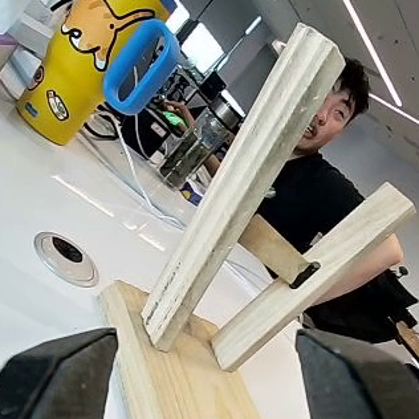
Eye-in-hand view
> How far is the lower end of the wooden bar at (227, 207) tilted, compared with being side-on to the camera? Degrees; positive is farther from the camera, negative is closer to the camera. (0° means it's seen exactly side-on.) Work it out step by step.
Ends: lower (146, 341); upper (328, 39)
Axis, upper to lower (right, down, forward): [-0.52, 0.85, -0.04]
Result: -4
